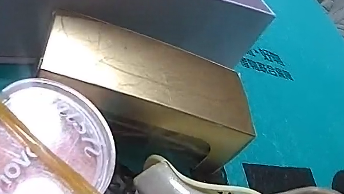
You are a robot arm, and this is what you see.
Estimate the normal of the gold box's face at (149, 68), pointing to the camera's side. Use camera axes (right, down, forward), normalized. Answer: [0.49, -0.61, -0.63]
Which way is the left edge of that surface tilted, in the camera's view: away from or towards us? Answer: towards
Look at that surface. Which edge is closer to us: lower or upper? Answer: lower
